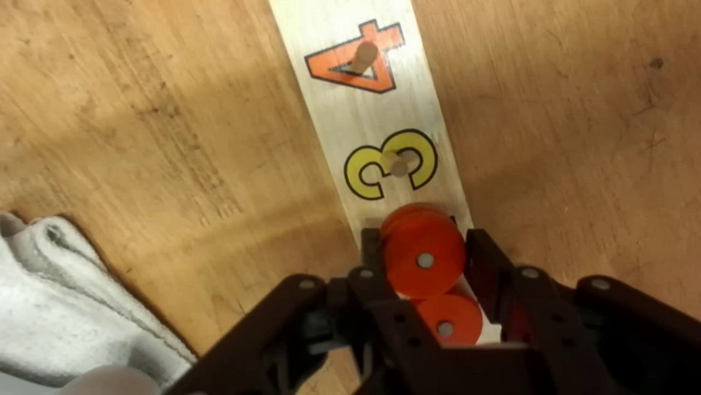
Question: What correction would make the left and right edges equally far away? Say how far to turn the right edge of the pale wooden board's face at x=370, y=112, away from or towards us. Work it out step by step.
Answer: Normal (right, down, forward): (0.03, 0.24, -0.97)
Result: turn it towards us by 4 deg

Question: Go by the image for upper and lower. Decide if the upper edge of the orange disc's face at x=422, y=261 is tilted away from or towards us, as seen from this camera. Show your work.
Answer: Normal (right, down, forward): (0.00, 0.15, -0.99)
Result: towards

